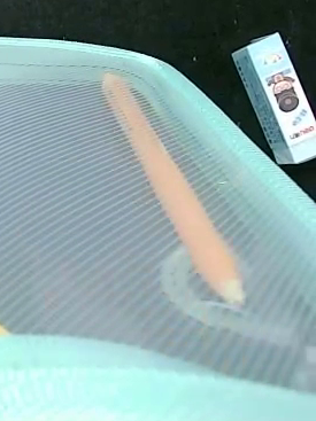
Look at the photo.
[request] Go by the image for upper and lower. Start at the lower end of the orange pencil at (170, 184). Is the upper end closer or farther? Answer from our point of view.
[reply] Farther
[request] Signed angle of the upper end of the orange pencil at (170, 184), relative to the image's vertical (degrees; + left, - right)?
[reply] 31
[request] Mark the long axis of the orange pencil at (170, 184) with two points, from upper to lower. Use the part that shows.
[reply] (105, 74) and (240, 302)
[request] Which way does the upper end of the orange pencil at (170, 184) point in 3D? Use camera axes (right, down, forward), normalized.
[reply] (-0.38, -0.76, 0.52)
